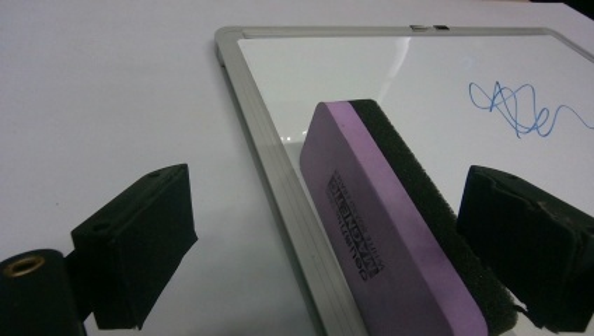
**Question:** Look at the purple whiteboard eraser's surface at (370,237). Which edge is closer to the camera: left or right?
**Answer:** the right edge

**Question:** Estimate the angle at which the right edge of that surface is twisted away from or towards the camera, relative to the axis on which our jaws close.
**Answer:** towards the camera by 65 deg

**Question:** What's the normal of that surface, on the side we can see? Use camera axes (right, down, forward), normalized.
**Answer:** (-0.91, 0.09, -0.41)

